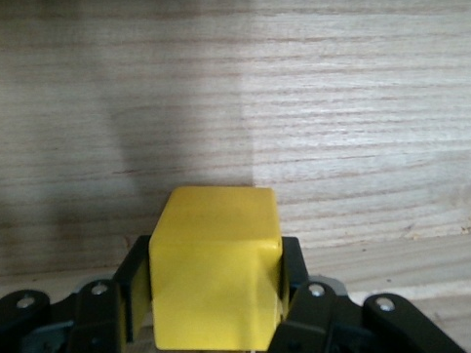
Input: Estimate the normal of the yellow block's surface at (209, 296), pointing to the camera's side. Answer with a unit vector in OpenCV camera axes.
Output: x=-0.04, y=0.33, z=-0.94
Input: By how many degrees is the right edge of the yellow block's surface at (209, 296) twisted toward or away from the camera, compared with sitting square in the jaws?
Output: Toward by 2°
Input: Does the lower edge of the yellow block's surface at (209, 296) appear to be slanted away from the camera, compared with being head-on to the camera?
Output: Yep
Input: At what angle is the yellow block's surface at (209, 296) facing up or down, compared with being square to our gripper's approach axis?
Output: Down by 4°
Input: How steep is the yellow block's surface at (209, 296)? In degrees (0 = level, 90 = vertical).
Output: 7°
